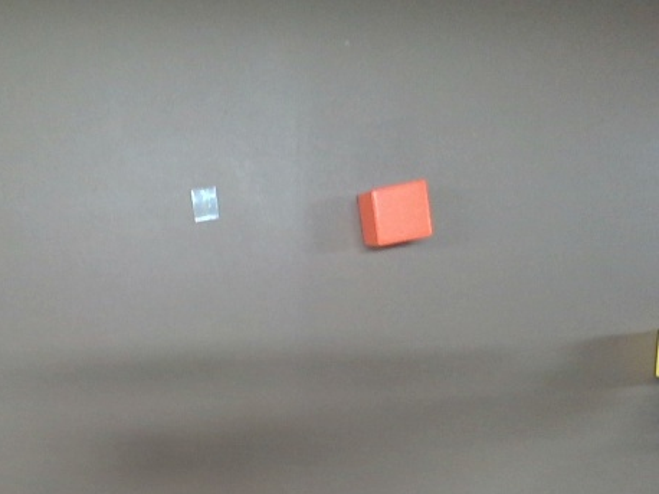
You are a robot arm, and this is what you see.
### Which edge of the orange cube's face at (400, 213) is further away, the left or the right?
Right.

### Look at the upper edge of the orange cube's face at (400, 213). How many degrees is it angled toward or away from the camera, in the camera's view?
3 degrees toward.

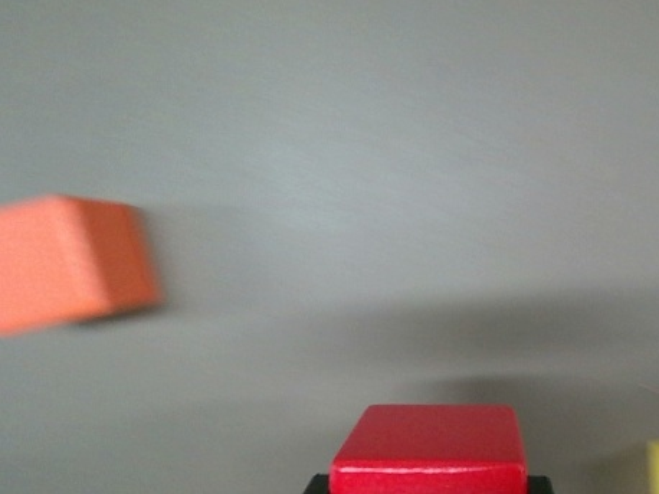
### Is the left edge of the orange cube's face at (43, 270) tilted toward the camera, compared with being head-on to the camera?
No.

